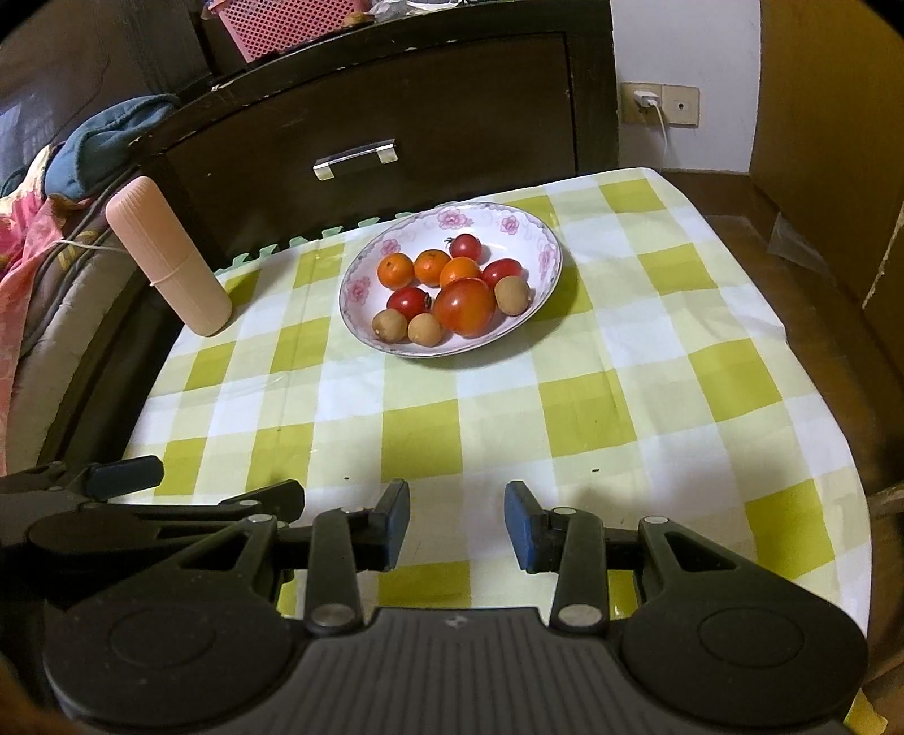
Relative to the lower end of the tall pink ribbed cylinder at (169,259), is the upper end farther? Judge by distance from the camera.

no

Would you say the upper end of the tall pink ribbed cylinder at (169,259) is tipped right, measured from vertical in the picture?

no

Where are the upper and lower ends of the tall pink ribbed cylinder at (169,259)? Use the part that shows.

(125,185) and (218,330)

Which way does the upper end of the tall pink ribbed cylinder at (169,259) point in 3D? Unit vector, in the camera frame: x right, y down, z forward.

(-0.15, -0.62, -0.77)

